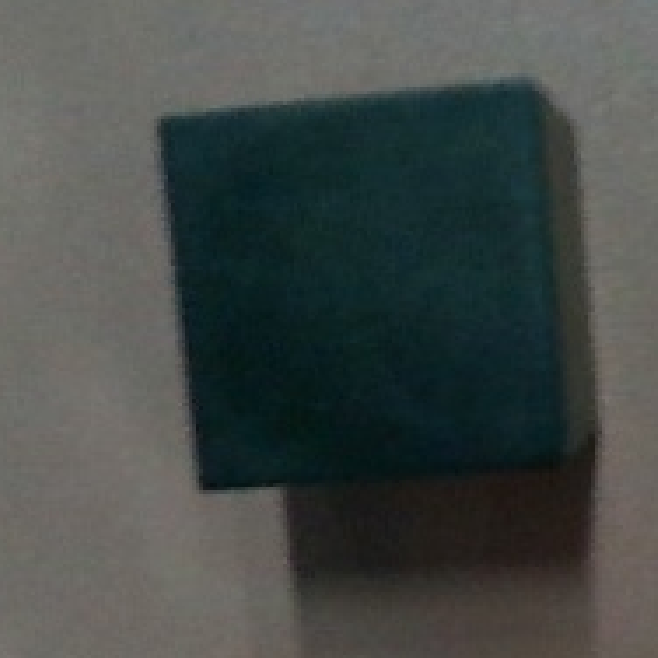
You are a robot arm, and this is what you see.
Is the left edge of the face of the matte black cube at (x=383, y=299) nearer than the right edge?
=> no
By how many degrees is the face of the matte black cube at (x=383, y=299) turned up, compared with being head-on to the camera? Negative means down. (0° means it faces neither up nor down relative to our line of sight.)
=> -3
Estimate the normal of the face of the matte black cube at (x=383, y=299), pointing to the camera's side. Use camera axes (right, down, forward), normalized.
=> x=-0.28, y=0.07, z=-0.96
